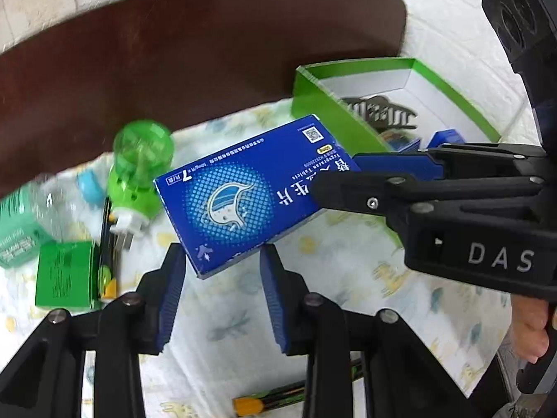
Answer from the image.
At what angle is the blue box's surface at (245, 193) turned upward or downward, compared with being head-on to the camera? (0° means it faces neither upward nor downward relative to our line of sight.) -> Upward by 25°.
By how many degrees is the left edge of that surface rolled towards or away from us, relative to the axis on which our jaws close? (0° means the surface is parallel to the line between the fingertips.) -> Towards us by 1°.
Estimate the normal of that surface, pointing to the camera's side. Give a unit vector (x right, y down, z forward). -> (0.21, -0.36, -0.91)
